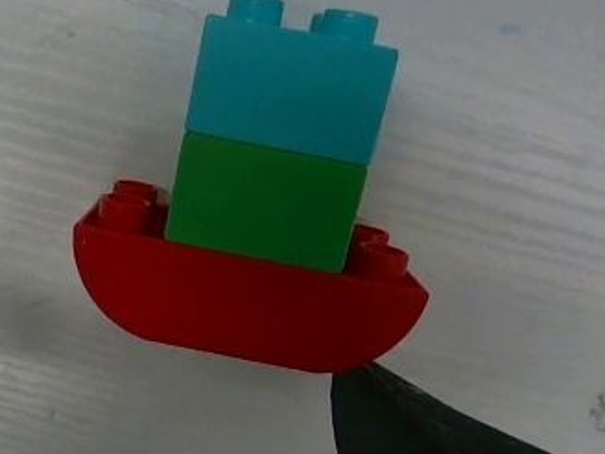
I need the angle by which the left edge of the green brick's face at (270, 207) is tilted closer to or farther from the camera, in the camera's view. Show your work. Normal (right, down, forward): x=0.09, y=0.18, z=-0.98
Result: 3° closer to the camera.
